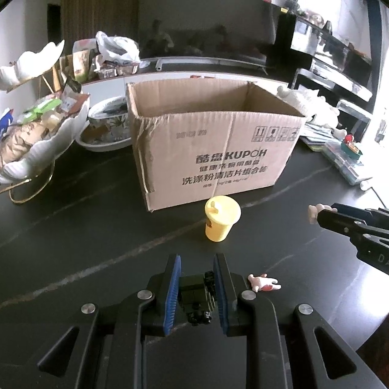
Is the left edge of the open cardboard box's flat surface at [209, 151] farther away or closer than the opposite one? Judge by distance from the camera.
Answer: closer
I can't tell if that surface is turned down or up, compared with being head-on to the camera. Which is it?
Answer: down
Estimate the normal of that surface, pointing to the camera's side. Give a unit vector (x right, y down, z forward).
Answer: (0.31, 0.75, -0.59)
